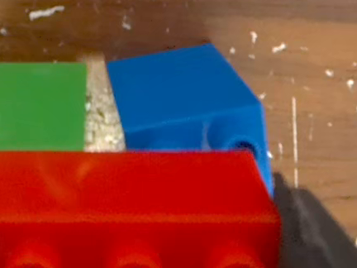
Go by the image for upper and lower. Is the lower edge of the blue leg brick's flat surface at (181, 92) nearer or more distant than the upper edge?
Nearer.
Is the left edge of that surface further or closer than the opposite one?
Further.
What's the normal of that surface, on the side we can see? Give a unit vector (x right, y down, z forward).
x=-0.10, y=-0.86, z=-0.49
